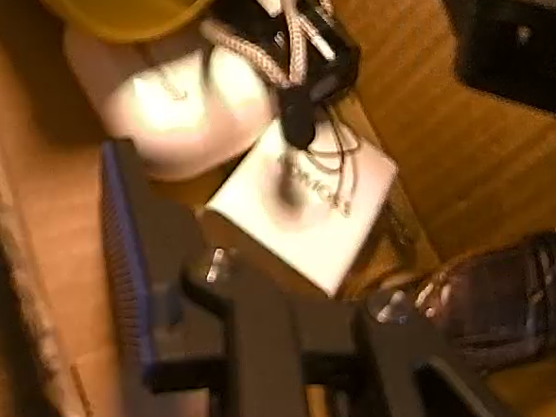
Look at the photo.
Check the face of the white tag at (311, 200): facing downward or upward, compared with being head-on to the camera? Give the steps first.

Normal (right, down, forward): [0.42, -0.40, -0.81]
Result: Up

